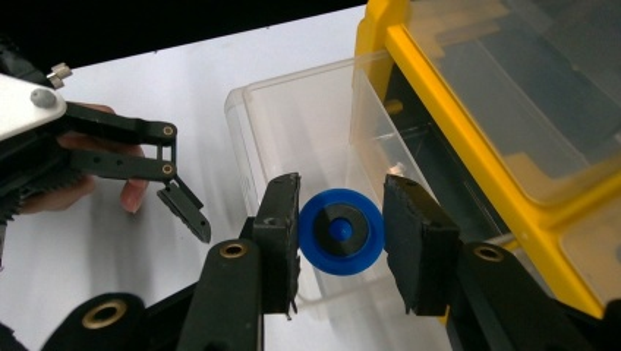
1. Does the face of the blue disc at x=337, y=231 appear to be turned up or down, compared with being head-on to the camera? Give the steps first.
Normal (right, down, forward): x=0.01, y=-0.35, z=-0.94
Result: Up
